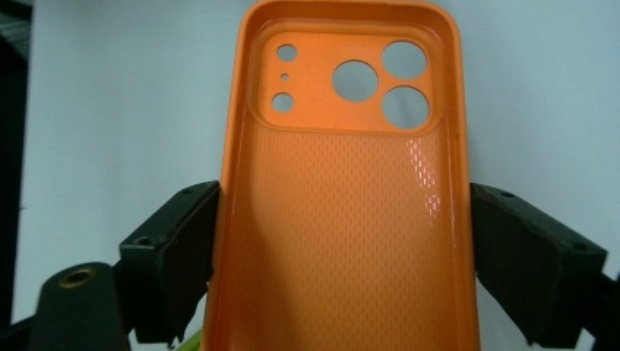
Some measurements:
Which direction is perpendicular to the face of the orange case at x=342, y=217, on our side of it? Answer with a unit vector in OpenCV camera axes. [-0.02, -0.26, -0.96]
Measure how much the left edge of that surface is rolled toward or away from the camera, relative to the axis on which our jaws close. 2 degrees away
